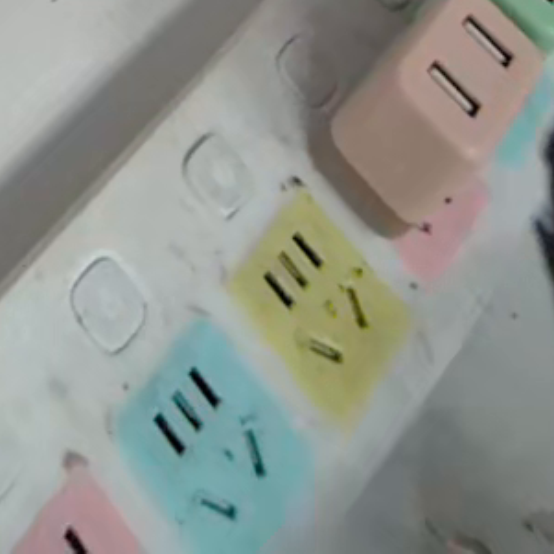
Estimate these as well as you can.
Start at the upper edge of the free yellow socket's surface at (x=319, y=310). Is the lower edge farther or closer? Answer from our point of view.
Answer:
closer
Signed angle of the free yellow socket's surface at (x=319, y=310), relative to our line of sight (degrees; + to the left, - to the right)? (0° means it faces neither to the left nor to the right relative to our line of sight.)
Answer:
-27
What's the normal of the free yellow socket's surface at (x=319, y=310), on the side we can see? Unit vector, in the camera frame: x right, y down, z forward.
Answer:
x=0.42, y=-0.30, z=-0.86
